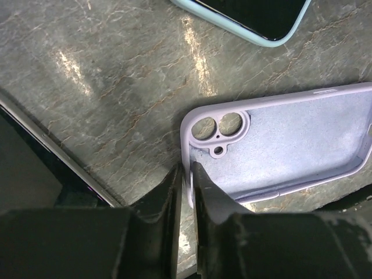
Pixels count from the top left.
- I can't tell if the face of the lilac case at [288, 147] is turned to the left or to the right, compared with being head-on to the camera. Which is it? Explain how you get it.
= Normal (right, down, forward): [0.24, 0.45, -0.86]
Result: right
